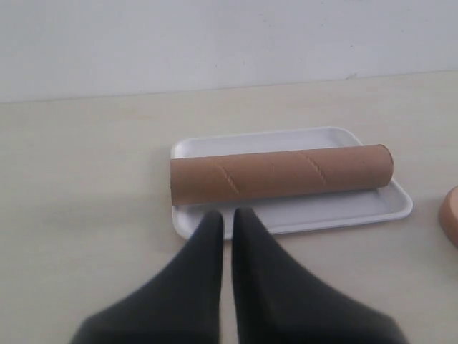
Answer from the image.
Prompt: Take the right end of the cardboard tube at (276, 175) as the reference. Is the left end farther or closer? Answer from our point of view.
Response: closer

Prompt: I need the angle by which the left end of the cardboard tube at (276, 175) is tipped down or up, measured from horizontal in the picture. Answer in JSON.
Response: {"direction": "down", "degrees": 4}

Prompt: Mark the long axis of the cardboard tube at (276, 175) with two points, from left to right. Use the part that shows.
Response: (170, 182) and (393, 167)

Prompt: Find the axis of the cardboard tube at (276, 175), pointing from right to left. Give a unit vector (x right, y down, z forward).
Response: [-0.98, 0.06, -0.16]

